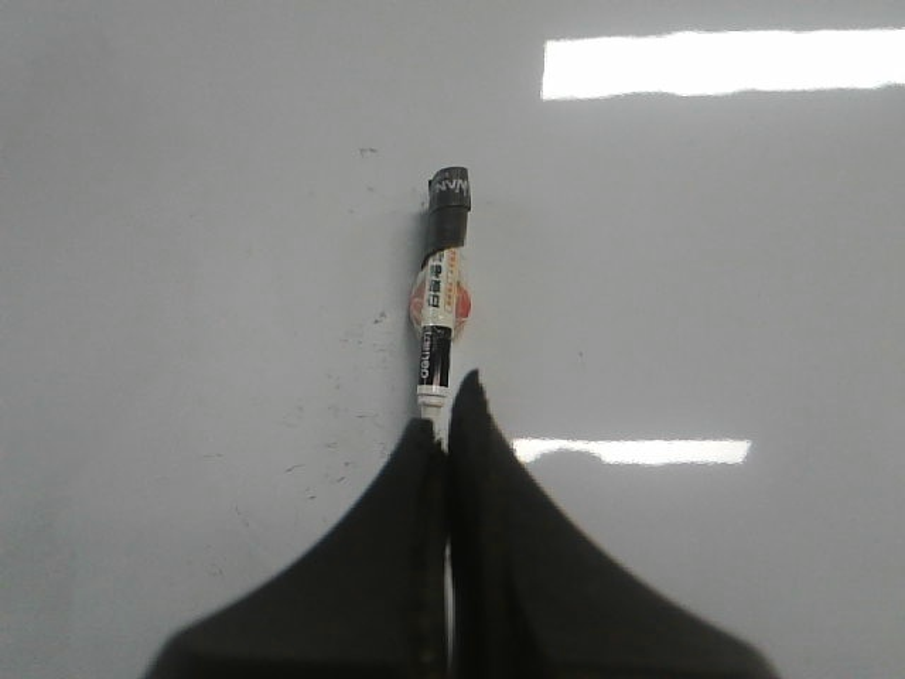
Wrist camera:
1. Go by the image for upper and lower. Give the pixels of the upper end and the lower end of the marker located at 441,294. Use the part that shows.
453,166 and 428,421
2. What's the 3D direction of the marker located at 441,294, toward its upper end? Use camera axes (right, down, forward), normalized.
x=0.09, y=-0.98, z=0.15
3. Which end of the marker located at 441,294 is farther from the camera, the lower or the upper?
The upper end.
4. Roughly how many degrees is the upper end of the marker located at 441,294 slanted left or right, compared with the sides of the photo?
6 degrees right.
